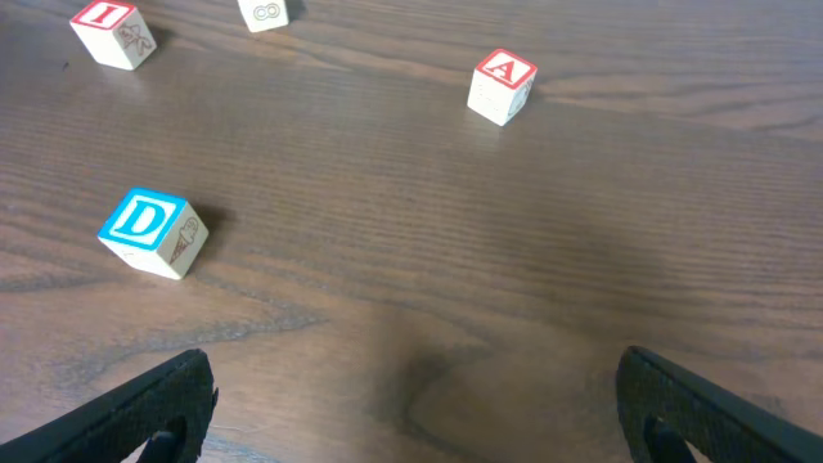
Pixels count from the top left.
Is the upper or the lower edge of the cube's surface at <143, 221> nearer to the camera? lower
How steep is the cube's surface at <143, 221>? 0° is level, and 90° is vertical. 2°
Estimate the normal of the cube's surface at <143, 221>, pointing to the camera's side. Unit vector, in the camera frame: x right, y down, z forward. (0.05, -0.48, -0.88)
